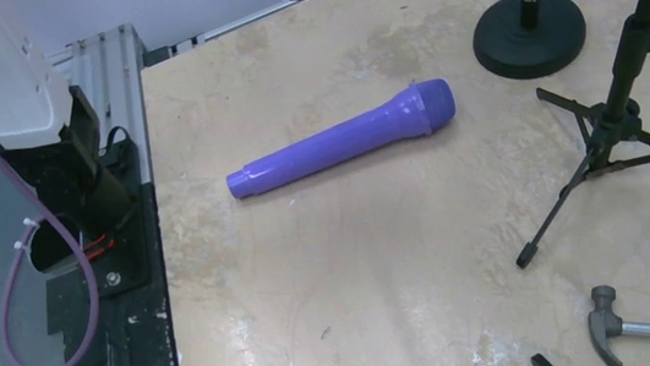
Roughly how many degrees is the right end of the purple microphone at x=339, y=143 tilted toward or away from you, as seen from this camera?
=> Toward me by 5°.
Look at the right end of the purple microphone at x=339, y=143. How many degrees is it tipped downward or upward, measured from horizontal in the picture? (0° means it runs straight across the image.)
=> Upward by 22°.
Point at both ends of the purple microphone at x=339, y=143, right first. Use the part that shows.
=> x=452, y=96 and x=229, y=188
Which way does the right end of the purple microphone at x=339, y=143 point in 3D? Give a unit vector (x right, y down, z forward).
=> (0.92, -0.37, -0.13)
